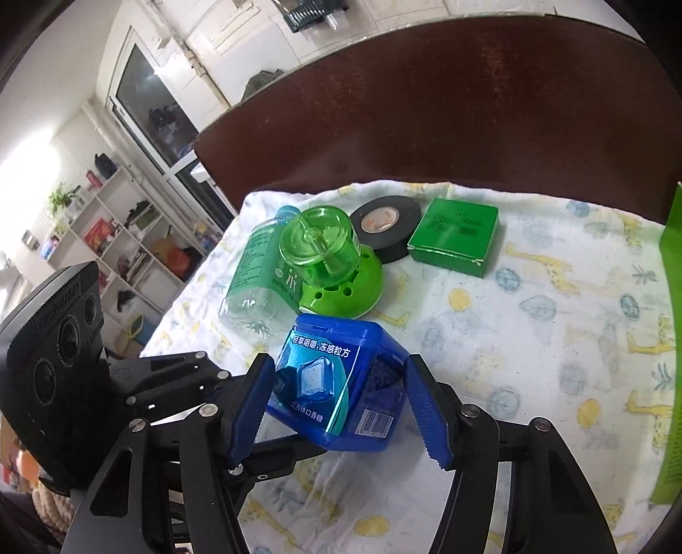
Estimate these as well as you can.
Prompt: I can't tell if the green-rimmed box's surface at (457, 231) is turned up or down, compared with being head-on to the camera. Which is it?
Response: Up.

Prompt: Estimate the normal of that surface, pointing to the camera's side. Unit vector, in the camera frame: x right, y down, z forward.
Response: (-0.41, -0.58, -0.70)

